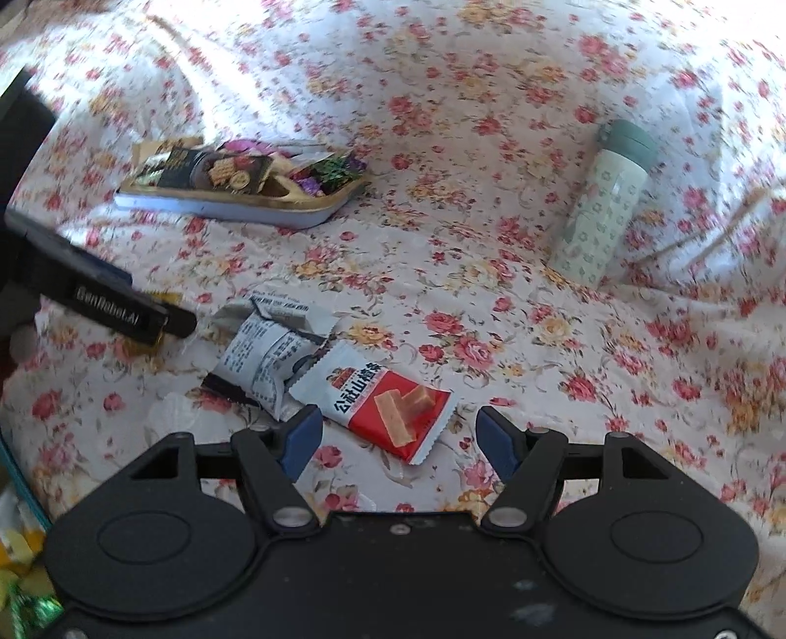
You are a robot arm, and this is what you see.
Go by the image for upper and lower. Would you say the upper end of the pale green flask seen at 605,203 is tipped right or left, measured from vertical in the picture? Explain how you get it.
Ends: upper 634,125; lower 569,280
Result: Right.

